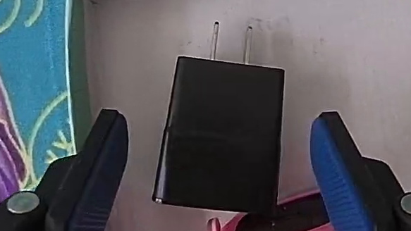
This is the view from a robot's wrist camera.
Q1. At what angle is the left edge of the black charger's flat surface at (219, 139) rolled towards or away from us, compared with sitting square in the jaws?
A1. 4 deg towards us

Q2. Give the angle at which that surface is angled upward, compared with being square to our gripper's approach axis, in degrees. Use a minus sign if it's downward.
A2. 32

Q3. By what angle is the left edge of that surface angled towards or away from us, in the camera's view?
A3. 6 deg towards us

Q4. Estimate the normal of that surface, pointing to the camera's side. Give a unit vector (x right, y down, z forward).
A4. [0.07, -0.03, -1.00]

